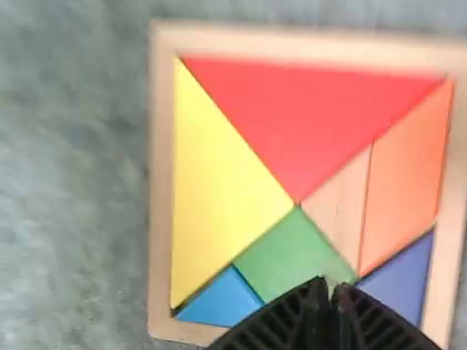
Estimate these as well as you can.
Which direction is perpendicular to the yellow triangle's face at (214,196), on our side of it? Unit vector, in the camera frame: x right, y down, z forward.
(-0.45, 0.11, -0.89)
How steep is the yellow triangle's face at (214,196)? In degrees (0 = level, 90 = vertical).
0 deg
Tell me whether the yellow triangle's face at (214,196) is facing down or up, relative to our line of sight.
down
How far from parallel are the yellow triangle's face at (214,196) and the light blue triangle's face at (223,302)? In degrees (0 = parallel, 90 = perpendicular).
2 deg
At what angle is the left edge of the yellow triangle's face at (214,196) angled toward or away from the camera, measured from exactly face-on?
away by 29 deg
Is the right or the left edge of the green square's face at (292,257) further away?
left
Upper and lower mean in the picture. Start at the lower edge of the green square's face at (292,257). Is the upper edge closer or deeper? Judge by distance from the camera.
closer
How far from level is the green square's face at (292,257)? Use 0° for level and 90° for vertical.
1 deg
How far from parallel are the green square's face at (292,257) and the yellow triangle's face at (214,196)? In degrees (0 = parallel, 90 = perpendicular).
0 deg
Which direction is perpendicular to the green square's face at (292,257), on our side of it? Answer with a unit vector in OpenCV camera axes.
(-0.45, 0.11, -0.88)
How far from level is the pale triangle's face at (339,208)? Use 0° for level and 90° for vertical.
0 deg
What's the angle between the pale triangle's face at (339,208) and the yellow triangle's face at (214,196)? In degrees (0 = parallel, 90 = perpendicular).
0 deg
